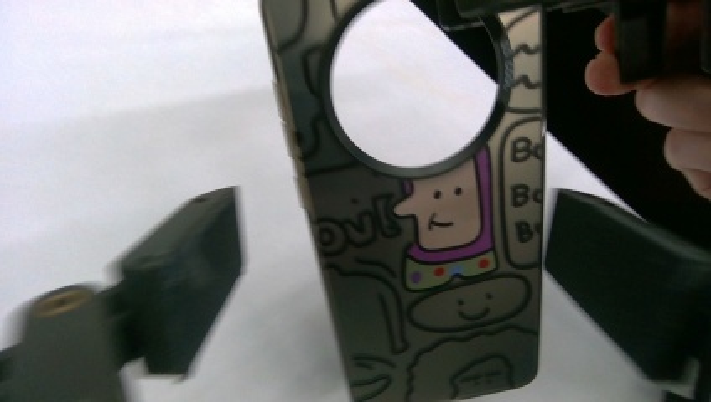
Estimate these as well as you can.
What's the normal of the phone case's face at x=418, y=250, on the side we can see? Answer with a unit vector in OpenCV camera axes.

[0.09, 0.33, -0.94]

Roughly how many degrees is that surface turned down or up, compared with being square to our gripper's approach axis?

2° down

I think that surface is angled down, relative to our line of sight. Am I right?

Yes

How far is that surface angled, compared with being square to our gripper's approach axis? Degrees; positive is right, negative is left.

5

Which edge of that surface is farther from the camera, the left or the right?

The right edge

